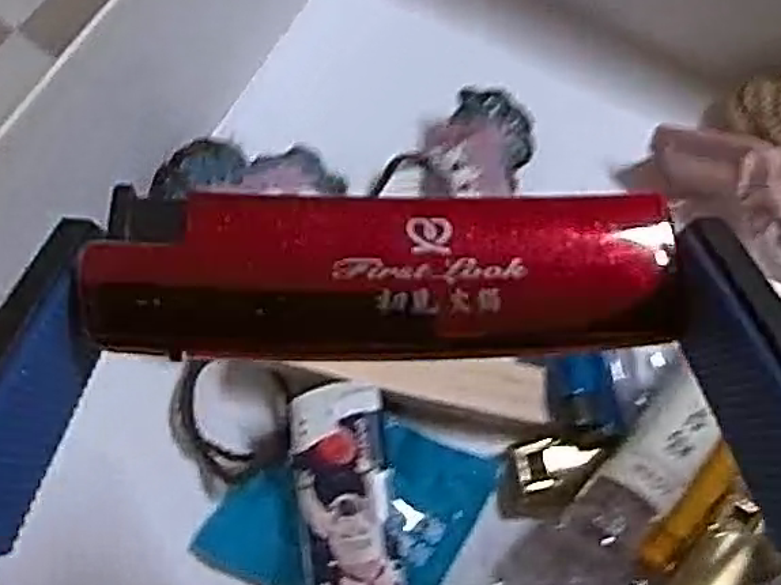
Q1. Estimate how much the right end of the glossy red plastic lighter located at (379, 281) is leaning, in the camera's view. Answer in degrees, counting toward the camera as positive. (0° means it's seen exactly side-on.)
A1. -5

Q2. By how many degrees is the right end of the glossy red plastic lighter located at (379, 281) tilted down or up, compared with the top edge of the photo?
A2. down by 1 degree

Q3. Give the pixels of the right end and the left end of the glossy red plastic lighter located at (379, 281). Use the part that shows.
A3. (681, 273) and (78, 264)

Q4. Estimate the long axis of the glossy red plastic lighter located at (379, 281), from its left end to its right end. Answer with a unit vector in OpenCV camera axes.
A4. x=1.00, y=0.01, z=0.09

